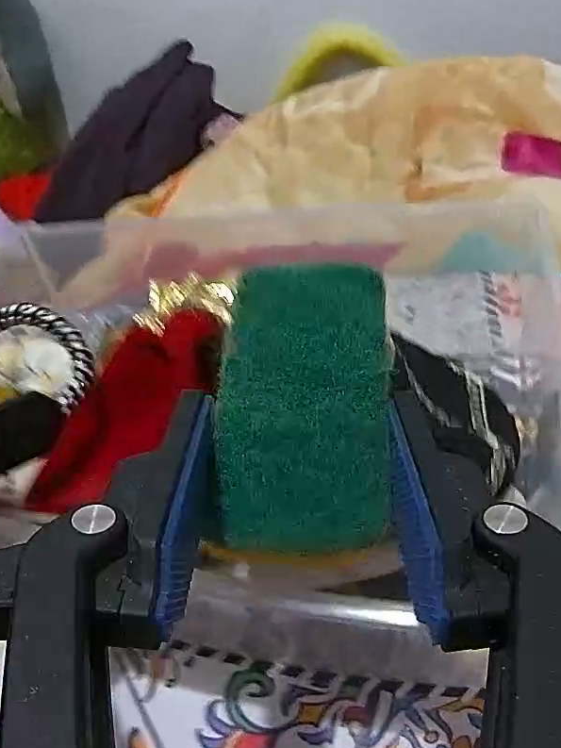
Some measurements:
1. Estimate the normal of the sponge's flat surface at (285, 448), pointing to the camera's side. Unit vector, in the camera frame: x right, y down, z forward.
x=-0.12, y=-0.29, z=-0.95
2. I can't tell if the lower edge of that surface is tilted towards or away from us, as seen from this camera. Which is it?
Towards
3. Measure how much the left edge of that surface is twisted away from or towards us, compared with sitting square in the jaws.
Away by 6°
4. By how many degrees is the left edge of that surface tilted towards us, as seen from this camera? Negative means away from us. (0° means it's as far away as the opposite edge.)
-7
